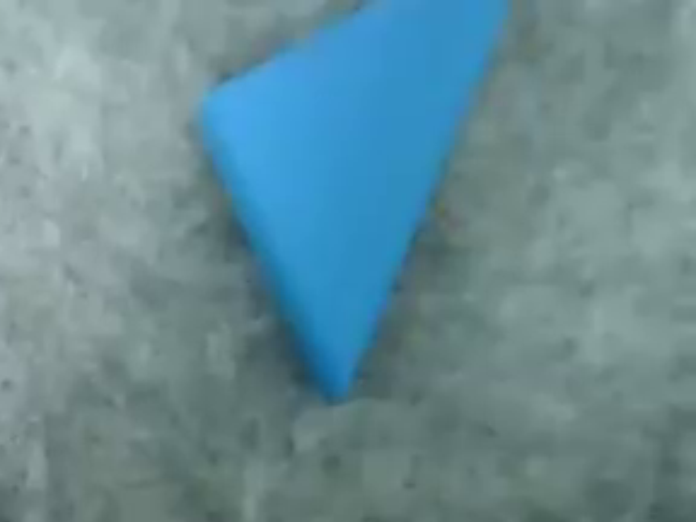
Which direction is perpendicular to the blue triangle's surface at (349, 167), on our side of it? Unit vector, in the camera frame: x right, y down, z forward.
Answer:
(0.22, -0.11, -0.97)
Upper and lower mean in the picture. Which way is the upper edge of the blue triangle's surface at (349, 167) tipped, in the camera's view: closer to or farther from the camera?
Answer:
Farther from the camera
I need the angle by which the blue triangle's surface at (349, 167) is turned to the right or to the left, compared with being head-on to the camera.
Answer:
To the right by 13°
